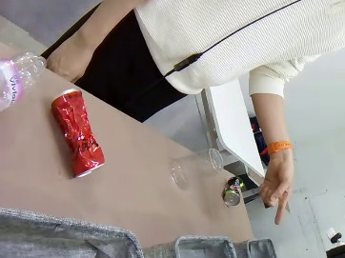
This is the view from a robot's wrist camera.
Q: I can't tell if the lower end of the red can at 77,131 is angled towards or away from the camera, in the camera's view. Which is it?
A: Towards.
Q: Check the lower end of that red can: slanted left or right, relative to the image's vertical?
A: Right.
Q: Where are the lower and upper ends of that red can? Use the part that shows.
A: 93,169 and 63,92
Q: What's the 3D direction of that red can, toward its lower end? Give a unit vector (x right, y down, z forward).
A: (0.41, 0.90, -0.12)
